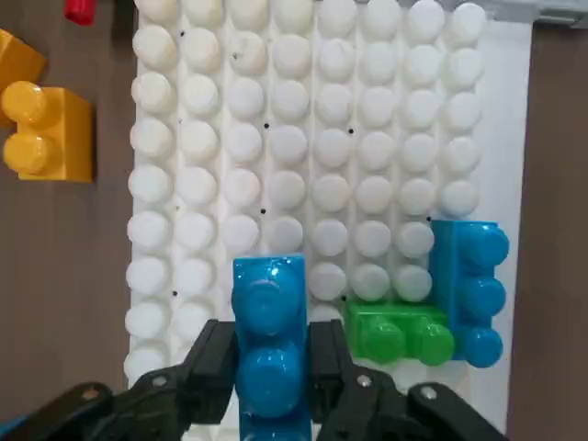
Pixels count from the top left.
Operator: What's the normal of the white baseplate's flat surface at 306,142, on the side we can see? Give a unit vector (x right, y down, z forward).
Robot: [0.05, 0.02, -1.00]
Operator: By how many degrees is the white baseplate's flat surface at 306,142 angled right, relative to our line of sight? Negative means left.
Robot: 5
